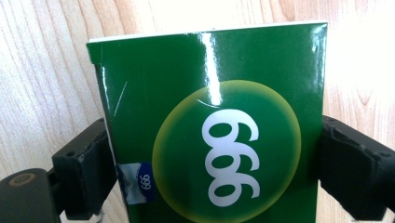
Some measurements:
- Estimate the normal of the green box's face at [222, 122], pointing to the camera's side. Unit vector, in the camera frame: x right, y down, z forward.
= [0.16, 0.22, -0.96]
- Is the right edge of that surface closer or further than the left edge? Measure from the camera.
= Further
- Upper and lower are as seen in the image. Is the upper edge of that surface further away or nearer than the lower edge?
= Nearer
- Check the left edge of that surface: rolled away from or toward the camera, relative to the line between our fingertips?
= Toward
